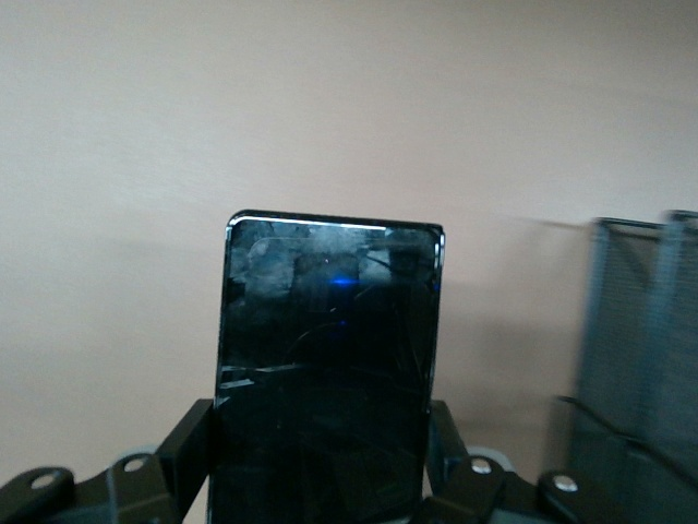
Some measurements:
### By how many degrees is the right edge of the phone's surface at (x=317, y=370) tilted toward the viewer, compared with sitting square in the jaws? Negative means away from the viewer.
1

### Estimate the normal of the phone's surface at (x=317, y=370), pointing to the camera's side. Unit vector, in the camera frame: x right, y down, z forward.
(-0.02, 0.01, -1.00)

